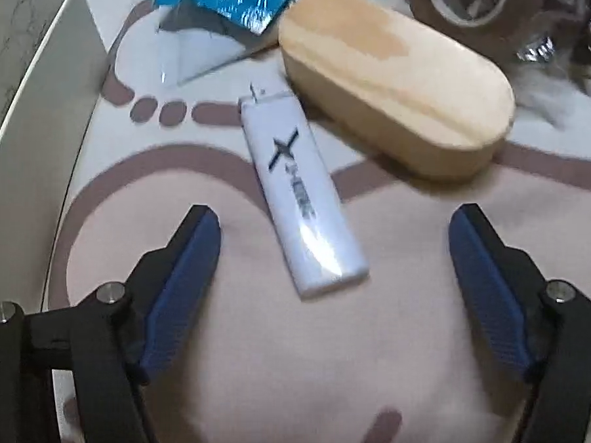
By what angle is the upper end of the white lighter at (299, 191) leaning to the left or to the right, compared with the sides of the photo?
20 degrees to the left
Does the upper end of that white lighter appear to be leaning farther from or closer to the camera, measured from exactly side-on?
Farther from the camera
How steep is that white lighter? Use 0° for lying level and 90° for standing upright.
1 degree
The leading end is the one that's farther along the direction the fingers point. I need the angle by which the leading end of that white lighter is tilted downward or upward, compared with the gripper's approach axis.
37 degrees upward
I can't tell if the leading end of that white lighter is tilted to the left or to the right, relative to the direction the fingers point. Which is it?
To the left
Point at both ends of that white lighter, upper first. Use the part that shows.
(264, 90) and (337, 290)
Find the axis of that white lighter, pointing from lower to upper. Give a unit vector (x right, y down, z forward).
(-0.30, -0.88, 0.37)
